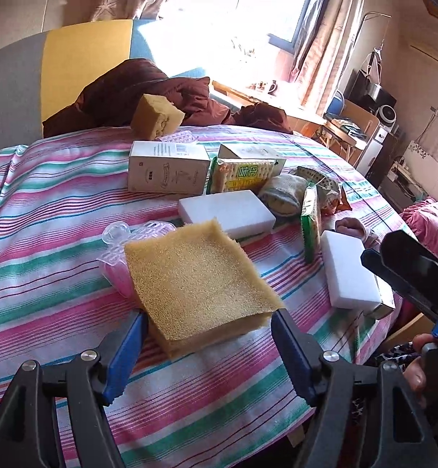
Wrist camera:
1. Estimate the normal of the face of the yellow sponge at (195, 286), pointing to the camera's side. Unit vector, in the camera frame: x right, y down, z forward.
[0.25, -0.63, -0.73]
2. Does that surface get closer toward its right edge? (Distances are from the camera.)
no
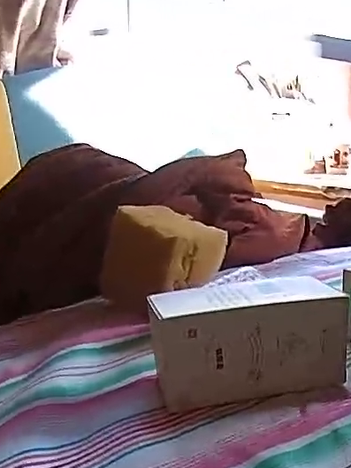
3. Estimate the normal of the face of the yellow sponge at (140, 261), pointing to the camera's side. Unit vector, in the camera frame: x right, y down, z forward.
[-0.71, 0.10, -0.70]
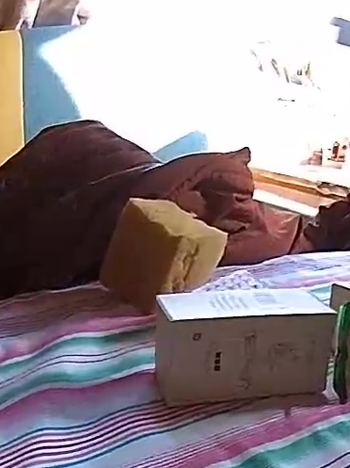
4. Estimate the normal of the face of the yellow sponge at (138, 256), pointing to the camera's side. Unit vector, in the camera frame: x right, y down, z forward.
[-0.69, 0.06, -0.72]
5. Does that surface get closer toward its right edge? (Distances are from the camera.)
yes
